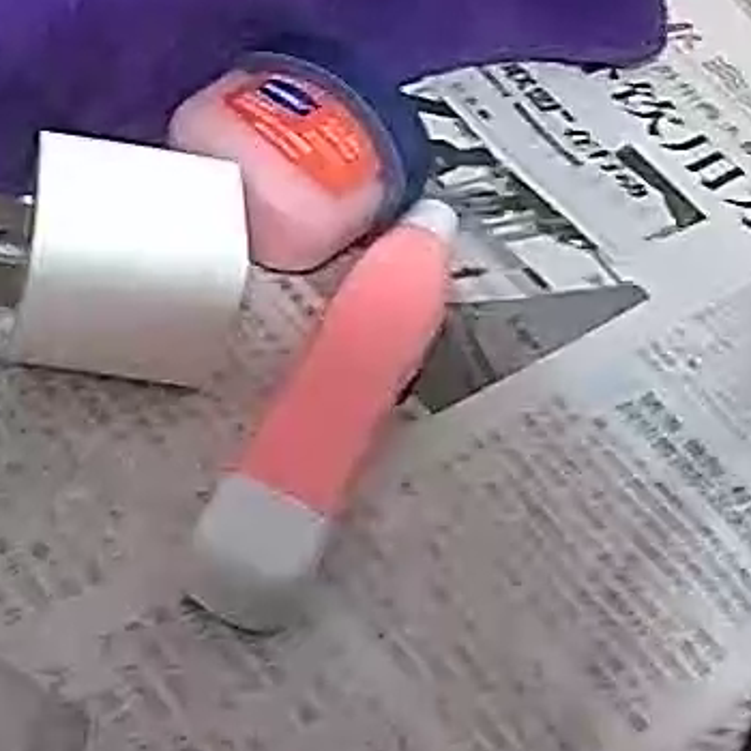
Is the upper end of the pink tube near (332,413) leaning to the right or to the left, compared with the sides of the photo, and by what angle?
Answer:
Right by 28 deg
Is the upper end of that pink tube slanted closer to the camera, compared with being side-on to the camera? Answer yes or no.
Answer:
No
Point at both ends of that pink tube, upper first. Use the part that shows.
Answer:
(441,204) and (216,619)
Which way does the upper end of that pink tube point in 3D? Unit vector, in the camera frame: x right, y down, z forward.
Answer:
(0.32, -0.60, 0.73)
